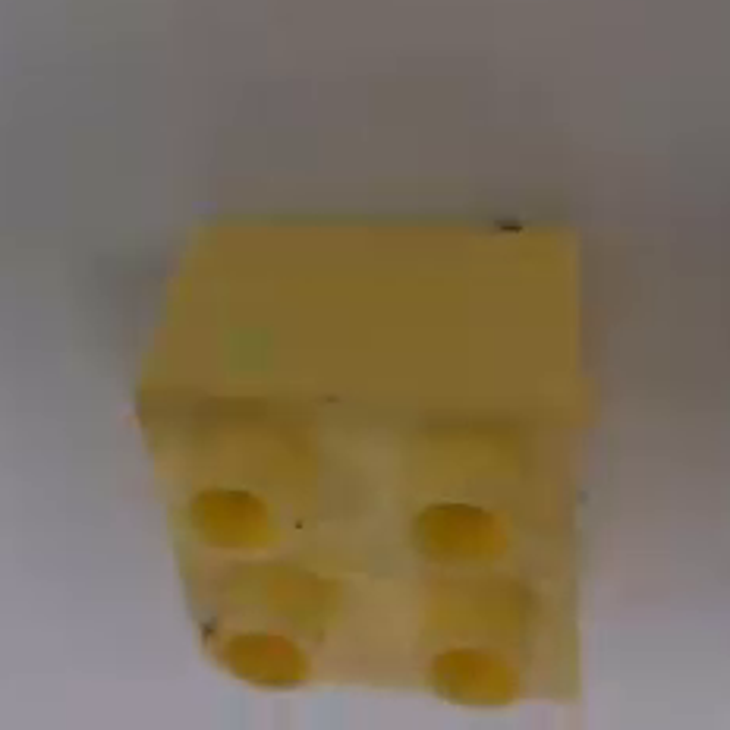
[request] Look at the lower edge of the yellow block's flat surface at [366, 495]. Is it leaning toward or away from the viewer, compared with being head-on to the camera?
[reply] away
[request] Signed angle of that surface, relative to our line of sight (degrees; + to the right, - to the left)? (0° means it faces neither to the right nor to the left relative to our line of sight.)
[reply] -11
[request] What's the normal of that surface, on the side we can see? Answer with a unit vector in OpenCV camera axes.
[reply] (-0.13, 0.68, -0.72)
